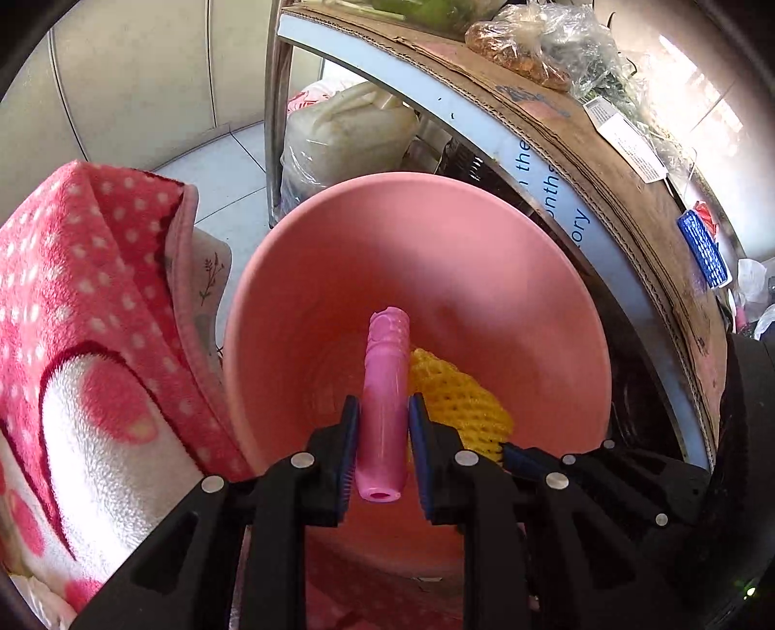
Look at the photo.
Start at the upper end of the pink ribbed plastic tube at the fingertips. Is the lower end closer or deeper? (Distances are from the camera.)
closer
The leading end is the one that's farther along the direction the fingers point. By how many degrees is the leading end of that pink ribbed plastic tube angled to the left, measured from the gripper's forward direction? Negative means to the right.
-4
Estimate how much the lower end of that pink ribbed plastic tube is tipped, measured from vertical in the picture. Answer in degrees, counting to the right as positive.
-4
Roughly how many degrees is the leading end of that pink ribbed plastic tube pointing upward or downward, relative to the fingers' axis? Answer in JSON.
{"direction": "up", "degrees": 29}
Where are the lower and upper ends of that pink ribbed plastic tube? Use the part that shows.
x=376, y=502 and x=391, y=306
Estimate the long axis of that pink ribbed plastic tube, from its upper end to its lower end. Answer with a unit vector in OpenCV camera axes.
x=-0.06, y=0.67, z=-0.74
